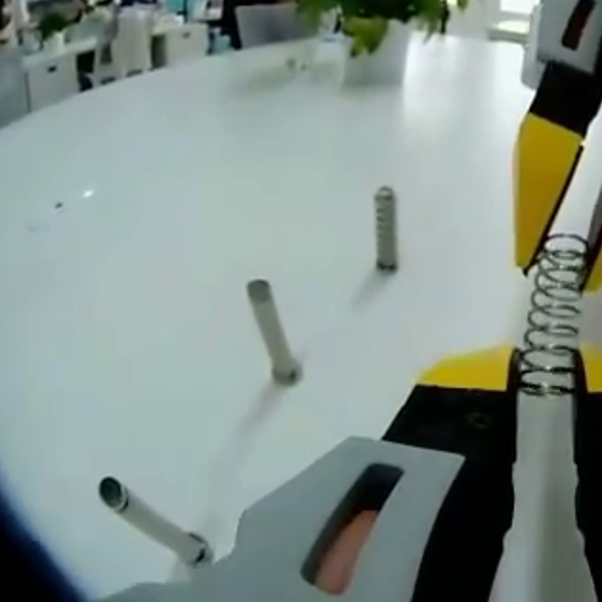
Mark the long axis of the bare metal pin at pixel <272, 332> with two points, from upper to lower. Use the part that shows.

<256, 279> and <291, 384>

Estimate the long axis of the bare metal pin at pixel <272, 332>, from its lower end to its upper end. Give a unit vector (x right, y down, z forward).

(-0.14, -0.73, -0.66)

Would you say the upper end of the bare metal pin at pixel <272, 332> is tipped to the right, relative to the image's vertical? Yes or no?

no

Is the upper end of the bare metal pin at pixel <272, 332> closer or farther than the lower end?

closer

